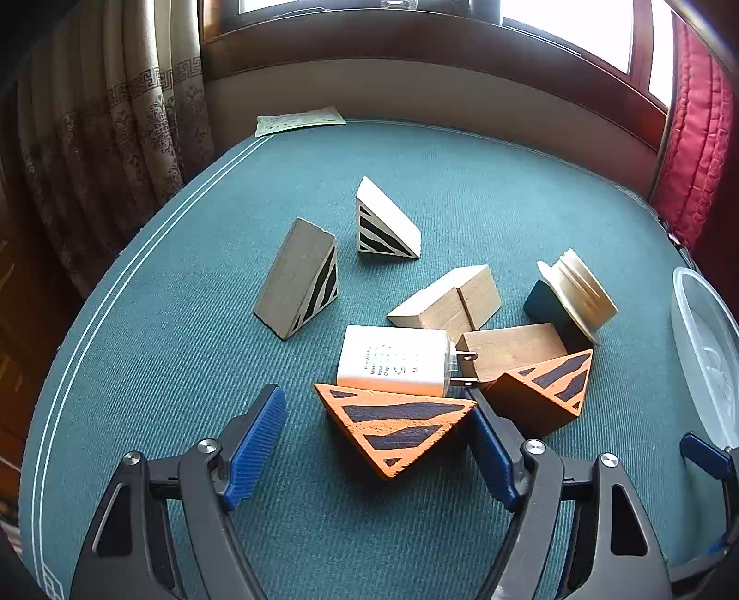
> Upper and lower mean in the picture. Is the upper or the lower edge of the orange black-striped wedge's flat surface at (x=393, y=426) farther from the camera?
Upper.
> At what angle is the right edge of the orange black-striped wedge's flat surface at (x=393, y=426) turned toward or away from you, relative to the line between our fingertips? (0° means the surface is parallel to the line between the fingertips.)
Away by 2°.
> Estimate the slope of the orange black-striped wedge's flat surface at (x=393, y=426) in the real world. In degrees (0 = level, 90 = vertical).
27°.
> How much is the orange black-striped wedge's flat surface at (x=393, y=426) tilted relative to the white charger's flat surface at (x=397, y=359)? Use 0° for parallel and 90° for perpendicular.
28°.
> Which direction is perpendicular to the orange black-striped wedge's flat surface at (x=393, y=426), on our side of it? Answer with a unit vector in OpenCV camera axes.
[0.05, -0.92, -0.39]
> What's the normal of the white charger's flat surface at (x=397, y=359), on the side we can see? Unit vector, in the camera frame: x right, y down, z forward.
[-0.01, -0.63, -0.77]
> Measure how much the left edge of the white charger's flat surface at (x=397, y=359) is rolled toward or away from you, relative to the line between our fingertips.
Away by 1°.
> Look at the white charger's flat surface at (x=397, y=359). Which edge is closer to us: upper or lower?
Lower.
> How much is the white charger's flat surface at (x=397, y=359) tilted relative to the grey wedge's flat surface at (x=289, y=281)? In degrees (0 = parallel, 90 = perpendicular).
43°.
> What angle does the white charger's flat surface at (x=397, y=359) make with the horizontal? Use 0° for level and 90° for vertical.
2°.
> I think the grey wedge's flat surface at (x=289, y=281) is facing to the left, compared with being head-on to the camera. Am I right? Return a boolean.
True
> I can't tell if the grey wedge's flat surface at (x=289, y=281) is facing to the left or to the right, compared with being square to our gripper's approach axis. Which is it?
Left.
